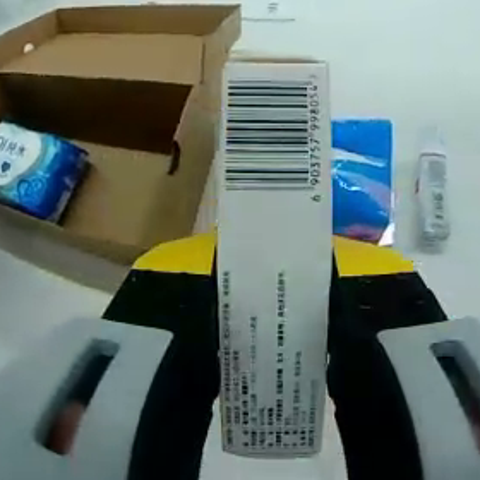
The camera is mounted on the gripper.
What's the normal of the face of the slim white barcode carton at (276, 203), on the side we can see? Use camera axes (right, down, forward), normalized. (-0.04, 0.16, -0.99)
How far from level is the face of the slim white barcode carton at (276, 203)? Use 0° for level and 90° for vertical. 29 deg.
